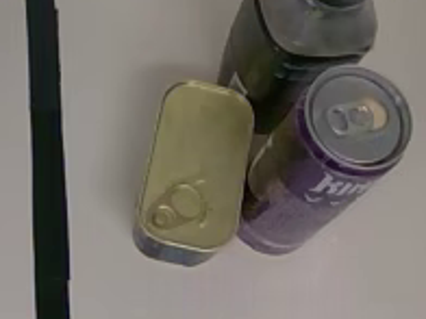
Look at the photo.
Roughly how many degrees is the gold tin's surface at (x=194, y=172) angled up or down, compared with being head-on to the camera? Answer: up by 18 degrees
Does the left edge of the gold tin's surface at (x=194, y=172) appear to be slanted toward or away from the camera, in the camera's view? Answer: toward
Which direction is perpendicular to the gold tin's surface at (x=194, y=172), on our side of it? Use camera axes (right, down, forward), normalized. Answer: [0.18, -0.33, -0.93]
